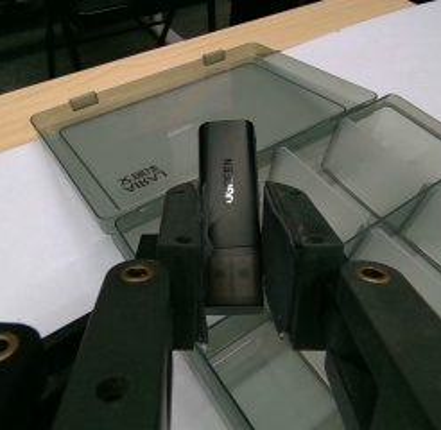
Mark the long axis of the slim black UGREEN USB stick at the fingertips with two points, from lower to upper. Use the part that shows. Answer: x=233, y=313 and x=229, y=121
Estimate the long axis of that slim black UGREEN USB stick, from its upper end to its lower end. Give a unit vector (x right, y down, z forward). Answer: x=0.01, y=0.95, z=-0.32
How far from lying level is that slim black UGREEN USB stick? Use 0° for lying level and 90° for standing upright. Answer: 20°
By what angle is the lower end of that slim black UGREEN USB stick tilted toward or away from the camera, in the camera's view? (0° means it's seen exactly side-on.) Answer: 19° toward the camera
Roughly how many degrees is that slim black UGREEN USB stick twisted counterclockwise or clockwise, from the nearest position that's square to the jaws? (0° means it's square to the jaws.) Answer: 0°
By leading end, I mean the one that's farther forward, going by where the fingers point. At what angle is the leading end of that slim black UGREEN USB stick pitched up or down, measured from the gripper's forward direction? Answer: 54° up
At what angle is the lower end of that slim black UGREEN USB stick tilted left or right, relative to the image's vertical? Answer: 1° right
